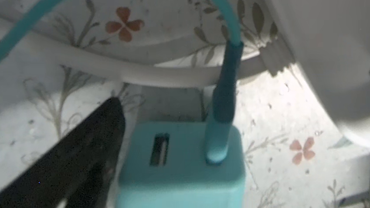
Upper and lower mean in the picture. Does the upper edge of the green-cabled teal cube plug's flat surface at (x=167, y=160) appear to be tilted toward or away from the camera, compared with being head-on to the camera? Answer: away
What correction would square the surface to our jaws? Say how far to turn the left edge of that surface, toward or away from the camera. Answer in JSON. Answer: {"turn": "away", "degrees": 11}
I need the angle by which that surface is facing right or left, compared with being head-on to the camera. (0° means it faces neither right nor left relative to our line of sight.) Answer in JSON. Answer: {"direction": "right", "degrees": 1}
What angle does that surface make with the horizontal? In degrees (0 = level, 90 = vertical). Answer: 72 deg
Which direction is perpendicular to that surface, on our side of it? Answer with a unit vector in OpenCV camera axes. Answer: x=0.04, y=-0.63, z=-0.78
